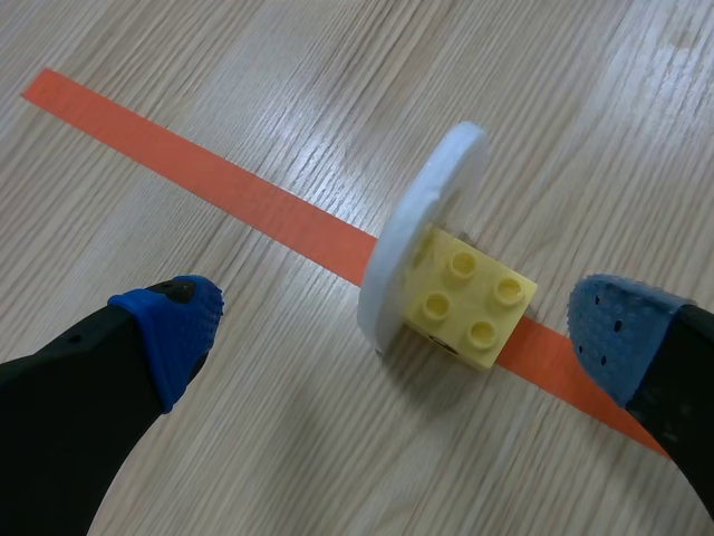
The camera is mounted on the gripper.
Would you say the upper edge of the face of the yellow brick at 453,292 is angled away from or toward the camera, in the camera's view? away
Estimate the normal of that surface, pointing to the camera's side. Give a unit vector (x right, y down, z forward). x=-0.18, y=-0.25, z=-0.95
